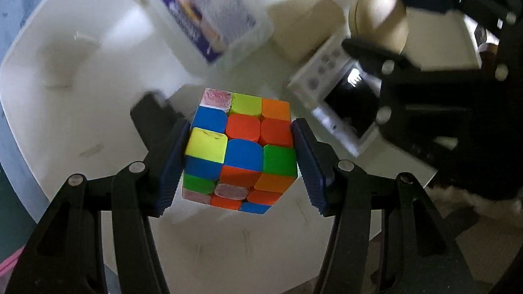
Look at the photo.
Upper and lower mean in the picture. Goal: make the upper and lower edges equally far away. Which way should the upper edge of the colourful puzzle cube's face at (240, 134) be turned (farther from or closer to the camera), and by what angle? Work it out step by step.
Normal (right, down, forward): x=0.25, y=-0.58, z=-0.78
Result: turn it 39° closer to the camera
